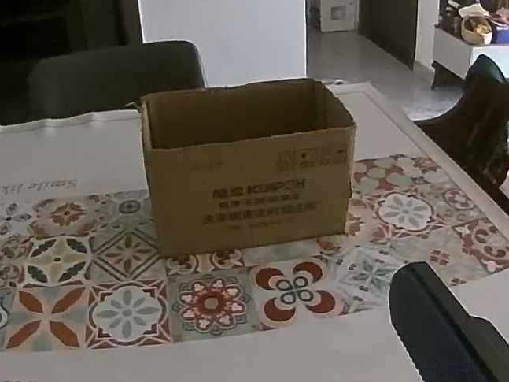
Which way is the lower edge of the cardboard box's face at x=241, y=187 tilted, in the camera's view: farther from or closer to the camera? Farther
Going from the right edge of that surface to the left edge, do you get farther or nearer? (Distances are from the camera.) Nearer
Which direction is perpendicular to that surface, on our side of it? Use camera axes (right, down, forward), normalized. (0.19, 0.58, -0.79)
